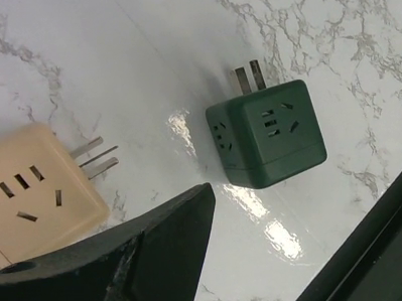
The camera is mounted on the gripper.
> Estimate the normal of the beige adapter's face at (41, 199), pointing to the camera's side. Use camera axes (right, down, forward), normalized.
x=0.29, y=-0.03, z=-0.96
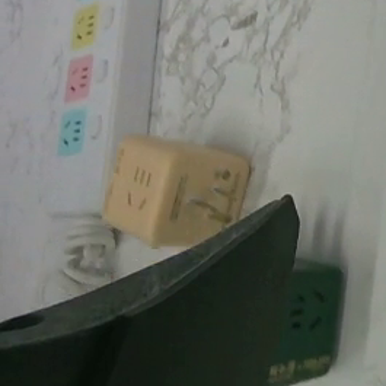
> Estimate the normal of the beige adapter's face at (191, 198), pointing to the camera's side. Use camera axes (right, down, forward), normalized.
x=0.52, y=0.22, z=-0.82
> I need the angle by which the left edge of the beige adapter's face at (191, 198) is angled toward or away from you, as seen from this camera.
Toward me by 32°.
